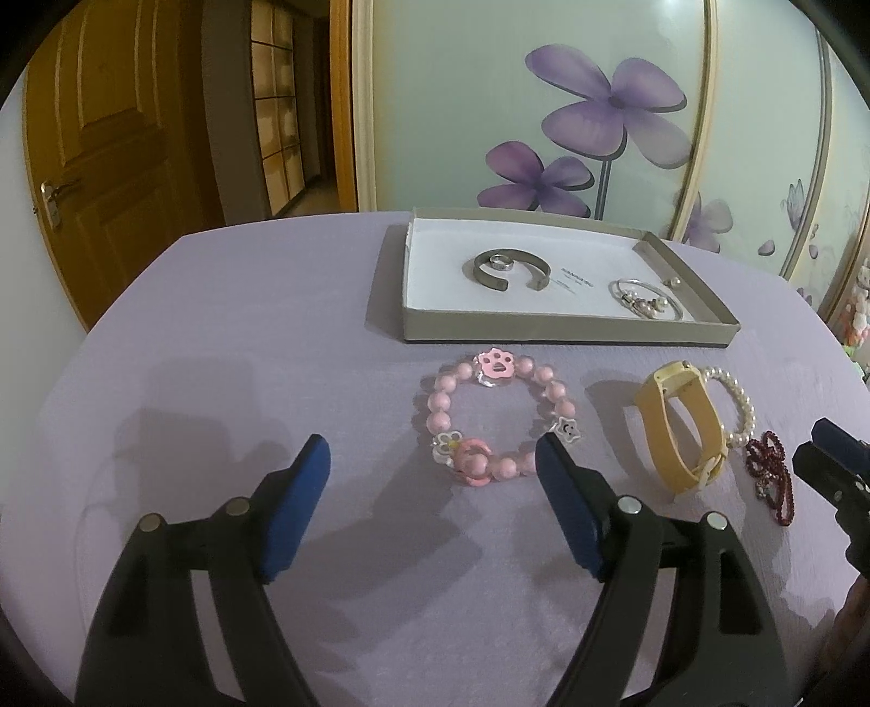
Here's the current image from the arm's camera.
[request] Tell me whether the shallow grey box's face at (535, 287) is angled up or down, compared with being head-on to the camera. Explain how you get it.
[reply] Normal (right, down, forward): (0.03, -0.71, -0.71)
Result: Up
